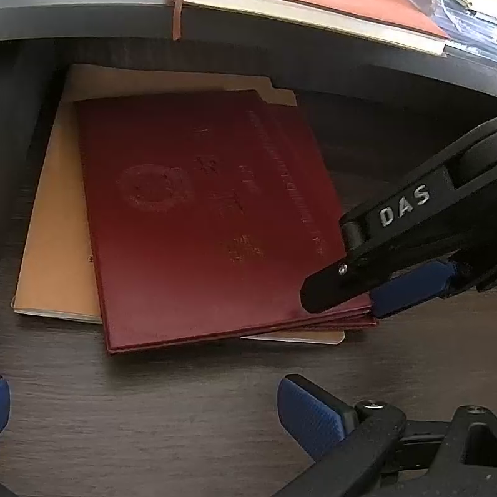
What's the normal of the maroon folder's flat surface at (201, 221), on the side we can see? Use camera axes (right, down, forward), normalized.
(0.21, -0.63, -0.75)

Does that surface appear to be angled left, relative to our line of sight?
No

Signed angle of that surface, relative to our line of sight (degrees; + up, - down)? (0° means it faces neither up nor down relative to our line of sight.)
43

